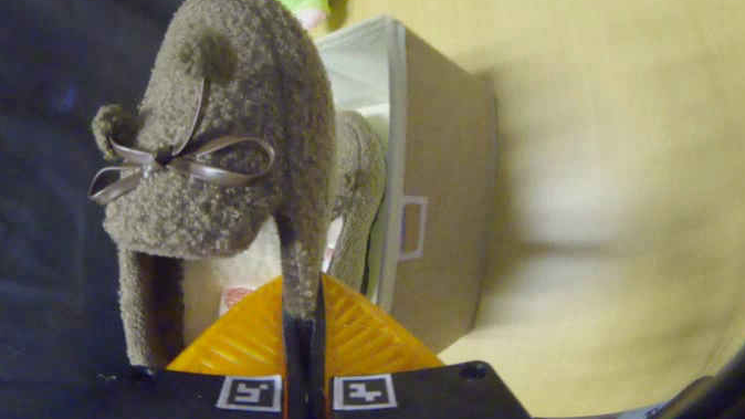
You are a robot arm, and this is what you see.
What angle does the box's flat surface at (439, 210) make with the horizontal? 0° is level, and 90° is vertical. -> 85 deg
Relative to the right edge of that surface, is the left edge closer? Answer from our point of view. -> Yes
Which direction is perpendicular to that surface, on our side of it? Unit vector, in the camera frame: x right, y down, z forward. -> (0.82, 0.07, -0.57)
